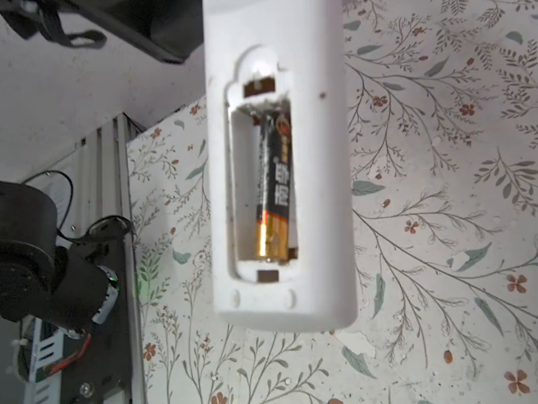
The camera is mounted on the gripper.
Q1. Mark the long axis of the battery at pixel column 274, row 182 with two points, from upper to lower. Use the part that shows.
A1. column 275, row 100 and column 272, row 262

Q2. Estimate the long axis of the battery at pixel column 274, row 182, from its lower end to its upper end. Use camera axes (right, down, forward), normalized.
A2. [0.03, -0.98, 0.19]

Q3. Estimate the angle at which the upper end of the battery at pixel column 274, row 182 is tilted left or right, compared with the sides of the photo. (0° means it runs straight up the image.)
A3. 1° right.

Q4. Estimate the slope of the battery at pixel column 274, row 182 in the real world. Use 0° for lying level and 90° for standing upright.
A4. 24°.

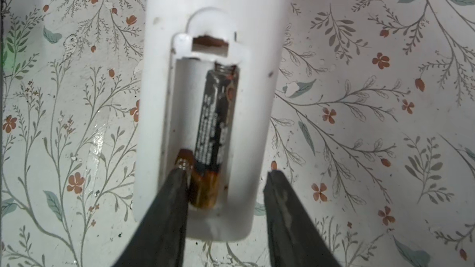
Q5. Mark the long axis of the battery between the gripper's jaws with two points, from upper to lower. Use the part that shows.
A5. column 223, row 63 and column 201, row 209

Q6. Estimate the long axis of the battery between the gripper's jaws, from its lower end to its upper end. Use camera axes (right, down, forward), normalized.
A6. [0.17, -0.91, -0.37]

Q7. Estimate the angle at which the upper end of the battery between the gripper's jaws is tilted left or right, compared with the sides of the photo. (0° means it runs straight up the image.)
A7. 9° right.

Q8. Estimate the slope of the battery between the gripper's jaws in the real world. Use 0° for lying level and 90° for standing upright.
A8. 28°.

